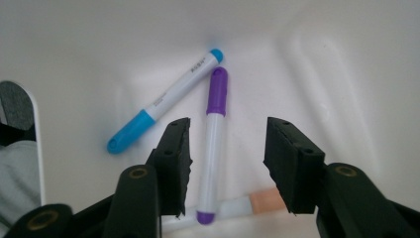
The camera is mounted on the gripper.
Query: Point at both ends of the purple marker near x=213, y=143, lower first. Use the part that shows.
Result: x=205, y=224 and x=220, y=67
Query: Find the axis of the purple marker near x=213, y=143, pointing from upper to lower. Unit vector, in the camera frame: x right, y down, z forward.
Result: (-0.10, 0.98, -0.16)
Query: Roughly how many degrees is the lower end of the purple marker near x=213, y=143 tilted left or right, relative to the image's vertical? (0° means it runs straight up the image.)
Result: 5 degrees left.
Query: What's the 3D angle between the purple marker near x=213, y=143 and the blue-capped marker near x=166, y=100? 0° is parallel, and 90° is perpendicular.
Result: 39 degrees.
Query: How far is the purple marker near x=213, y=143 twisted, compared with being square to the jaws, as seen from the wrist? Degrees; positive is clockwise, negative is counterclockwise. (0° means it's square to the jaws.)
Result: 6
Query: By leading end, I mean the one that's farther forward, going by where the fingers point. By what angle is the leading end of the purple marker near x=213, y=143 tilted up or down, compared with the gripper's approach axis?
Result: 63 degrees up.
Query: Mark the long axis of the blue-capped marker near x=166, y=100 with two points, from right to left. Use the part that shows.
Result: x=221, y=51 and x=109, y=152
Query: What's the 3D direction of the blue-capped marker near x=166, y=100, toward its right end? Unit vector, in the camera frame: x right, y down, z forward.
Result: (0.70, -0.68, 0.21)
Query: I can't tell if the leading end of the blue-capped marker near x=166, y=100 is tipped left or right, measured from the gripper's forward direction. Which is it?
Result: Right.
